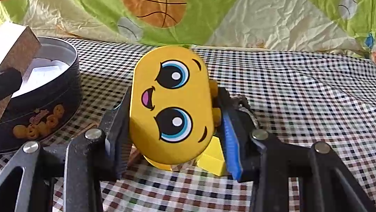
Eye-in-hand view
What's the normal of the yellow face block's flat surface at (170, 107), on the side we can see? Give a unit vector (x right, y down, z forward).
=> [0.02, -0.38, -0.93]
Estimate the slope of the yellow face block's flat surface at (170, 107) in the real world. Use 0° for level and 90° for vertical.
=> 32°
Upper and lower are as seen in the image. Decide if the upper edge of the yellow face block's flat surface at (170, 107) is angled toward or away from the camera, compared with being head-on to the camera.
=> Away
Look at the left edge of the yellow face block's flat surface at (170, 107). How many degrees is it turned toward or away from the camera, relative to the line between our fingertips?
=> Away by 2°
